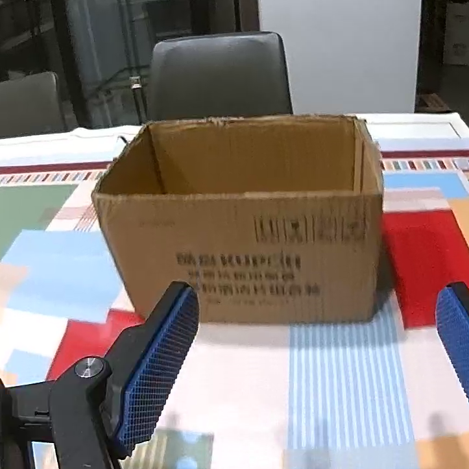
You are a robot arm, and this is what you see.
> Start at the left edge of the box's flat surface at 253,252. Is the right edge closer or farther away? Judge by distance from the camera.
closer
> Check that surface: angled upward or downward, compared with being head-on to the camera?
downward
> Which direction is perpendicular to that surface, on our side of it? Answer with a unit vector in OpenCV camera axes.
[-0.16, 0.64, -0.75]
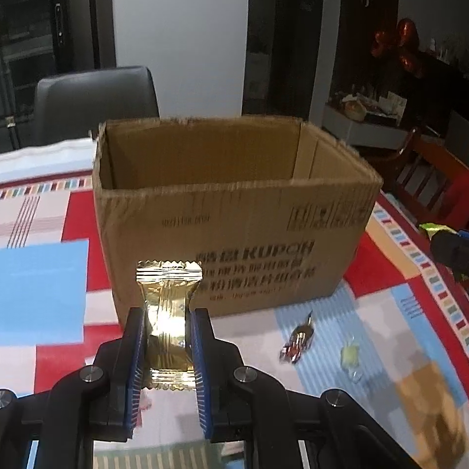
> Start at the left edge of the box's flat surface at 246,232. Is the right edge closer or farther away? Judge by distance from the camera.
farther away
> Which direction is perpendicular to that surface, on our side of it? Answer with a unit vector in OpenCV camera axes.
[0.28, 0.64, -0.71]
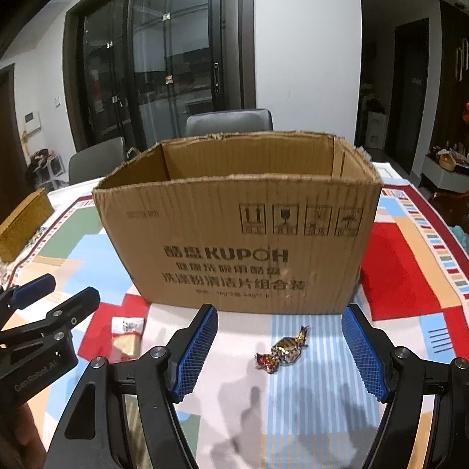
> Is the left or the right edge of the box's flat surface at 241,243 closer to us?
the right edge
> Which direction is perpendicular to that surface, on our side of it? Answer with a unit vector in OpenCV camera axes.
[-0.19, 0.62, -0.76]
